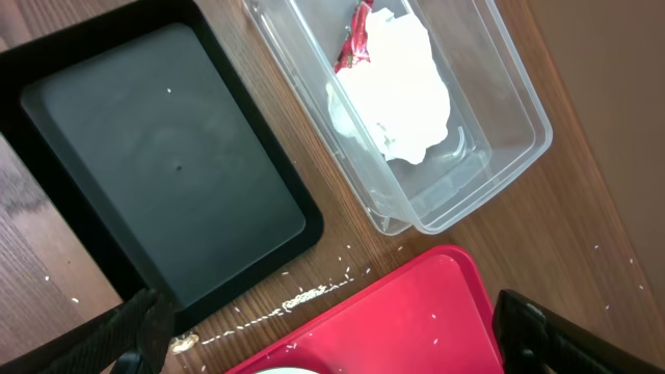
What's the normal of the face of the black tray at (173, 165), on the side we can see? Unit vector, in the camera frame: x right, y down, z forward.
x=0.29, y=-0.01, z=-0.96
